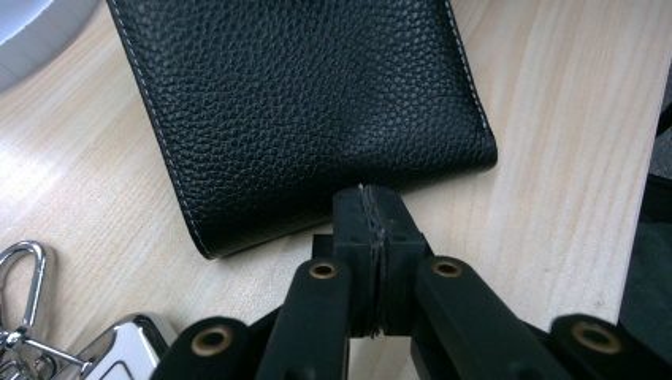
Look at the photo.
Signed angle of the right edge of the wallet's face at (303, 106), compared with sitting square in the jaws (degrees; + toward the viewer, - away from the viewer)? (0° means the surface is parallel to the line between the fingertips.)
-6
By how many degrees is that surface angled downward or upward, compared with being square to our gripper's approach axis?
Up by 21 deg
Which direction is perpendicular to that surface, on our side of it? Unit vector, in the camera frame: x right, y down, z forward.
x=0.10, y=-0.04, z=-0.99
